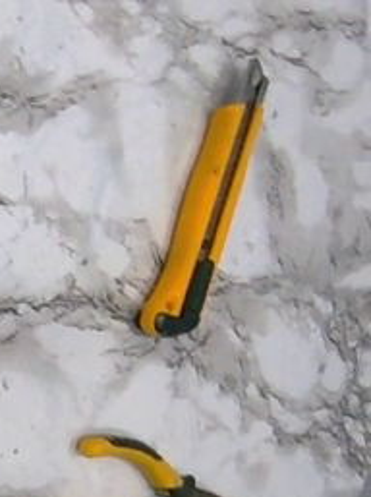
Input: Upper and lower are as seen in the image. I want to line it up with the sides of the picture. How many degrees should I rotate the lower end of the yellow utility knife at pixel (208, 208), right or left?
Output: turn it right by 18 deg
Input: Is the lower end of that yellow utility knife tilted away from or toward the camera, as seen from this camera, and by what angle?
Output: toward by 21 deg
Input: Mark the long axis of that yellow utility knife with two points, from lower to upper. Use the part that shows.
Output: (165, 337) and (258, 61)
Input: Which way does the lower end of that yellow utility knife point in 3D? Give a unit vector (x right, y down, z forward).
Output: (-0.23, 0.92, -0.31)
